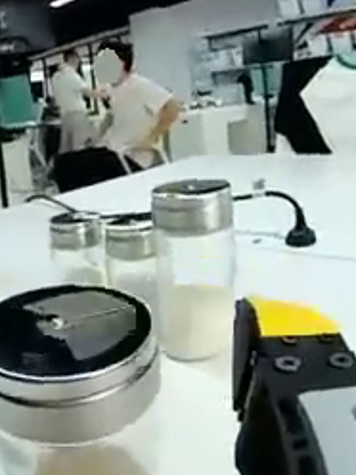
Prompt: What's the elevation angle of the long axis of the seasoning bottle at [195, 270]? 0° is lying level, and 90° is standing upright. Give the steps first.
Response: Ends: upper [192, 181]; lower [194, 359]
Axis, lower to upper (right, down, forward): (-0.05, -0.94, -0.33)
Up: (-0.06, -0.94, -0.33)
Result: 90°.

